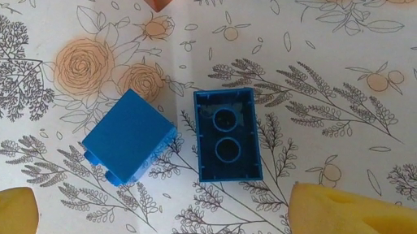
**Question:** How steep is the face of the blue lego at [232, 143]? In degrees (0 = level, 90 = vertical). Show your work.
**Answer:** Normal (right, down, forward): [-0.03, -0.17, -0.99]
Up: [0.03, -0.15, -0.99]
Result: 3°

